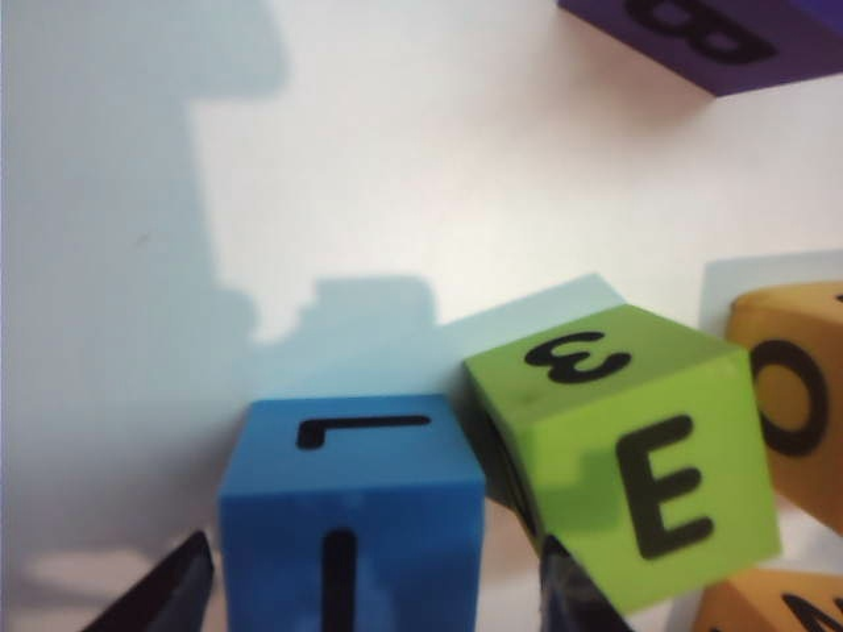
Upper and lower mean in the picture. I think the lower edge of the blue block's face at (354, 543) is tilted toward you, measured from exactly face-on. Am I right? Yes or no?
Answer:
No
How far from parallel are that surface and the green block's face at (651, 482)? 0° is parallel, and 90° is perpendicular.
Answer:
1°
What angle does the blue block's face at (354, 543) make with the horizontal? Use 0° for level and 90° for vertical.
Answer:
1°
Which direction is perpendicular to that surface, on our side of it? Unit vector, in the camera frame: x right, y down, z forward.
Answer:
(0.14, 0.22, -0.97)
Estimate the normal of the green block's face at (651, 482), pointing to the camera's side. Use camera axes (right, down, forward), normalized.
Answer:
(0.15, 0.23, -0.96)
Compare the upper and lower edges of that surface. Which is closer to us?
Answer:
The upper edge
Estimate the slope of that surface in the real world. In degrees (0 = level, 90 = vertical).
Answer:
1°
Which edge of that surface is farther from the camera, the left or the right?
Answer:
The right edge
